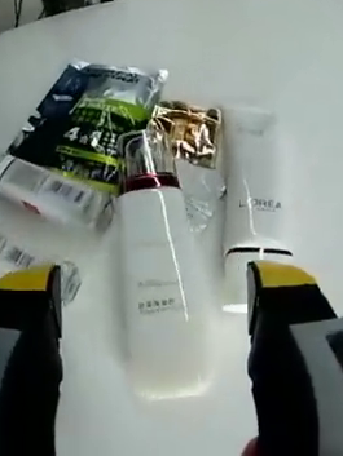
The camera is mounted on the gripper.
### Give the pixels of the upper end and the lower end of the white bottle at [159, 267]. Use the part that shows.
[146, 132] and [172, 398]

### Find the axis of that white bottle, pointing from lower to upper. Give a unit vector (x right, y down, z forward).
[-0.12, -0.92, 0.37]

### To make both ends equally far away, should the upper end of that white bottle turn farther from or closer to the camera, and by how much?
turn it closer to the camera by 18 degrees

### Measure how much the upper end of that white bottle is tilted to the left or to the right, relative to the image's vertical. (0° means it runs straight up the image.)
to the left by 6 degrees

